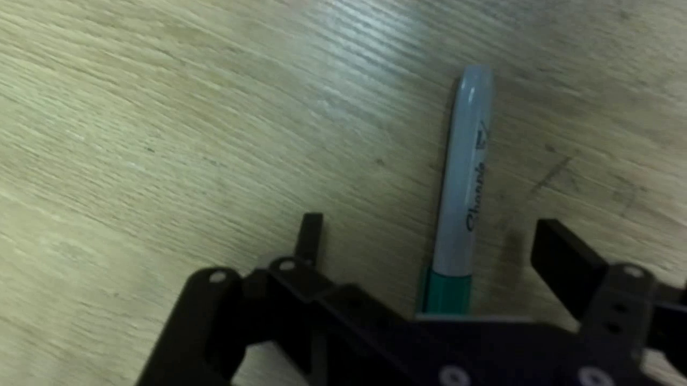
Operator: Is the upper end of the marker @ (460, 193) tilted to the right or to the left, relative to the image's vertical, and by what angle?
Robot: Right by 8°
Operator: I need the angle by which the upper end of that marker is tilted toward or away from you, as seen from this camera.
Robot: Toward by 3°
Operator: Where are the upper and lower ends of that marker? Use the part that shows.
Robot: (478, 65) and (443, 317)
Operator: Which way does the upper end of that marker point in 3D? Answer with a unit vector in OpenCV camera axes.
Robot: (0.11, -0.99, -0.08)
